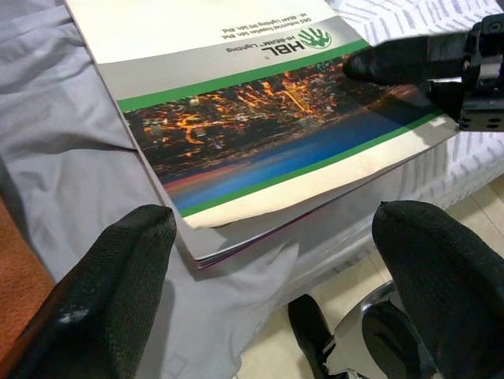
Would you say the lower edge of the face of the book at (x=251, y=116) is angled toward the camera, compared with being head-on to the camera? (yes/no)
yes
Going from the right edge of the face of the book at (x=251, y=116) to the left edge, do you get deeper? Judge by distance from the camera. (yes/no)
no
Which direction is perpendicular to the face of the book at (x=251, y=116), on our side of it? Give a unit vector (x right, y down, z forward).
[0.17, -0.54, -0.82]
